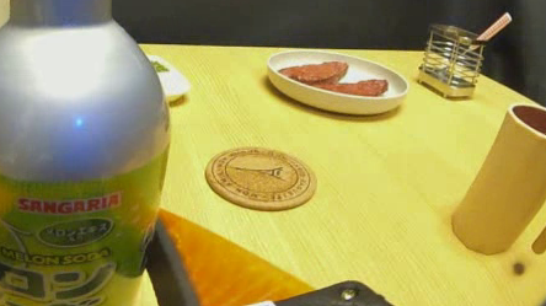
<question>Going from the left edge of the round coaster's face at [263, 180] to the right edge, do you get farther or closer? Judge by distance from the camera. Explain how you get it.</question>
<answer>Normal (right, down, forward): (0.23, -0.84, -0.49)
Result: farther</answer>
